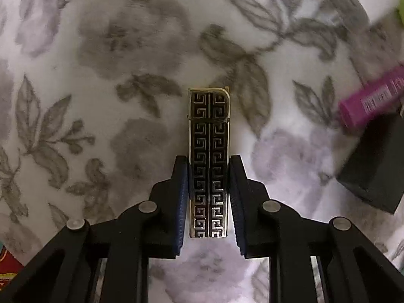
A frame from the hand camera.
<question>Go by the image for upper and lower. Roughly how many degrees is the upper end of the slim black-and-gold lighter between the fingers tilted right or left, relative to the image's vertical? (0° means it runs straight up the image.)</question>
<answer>1° left</answer>
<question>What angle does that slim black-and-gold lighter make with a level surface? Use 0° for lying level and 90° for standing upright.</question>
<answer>3°</answer>
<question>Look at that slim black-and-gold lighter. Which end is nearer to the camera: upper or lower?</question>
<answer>upper</answer>
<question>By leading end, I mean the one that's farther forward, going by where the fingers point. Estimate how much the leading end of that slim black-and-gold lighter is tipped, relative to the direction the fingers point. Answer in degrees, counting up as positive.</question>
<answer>75</answer>
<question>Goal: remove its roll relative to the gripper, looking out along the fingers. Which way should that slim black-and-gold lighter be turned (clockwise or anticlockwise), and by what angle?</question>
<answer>turn it 2° clockwise</answer>
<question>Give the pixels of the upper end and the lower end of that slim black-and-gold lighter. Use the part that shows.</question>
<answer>207,88 and 211,237</answer>
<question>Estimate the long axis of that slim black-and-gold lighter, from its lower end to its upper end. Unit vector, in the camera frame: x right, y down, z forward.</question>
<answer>x=-0.03, y=-0.98, z=-0.20</answer>
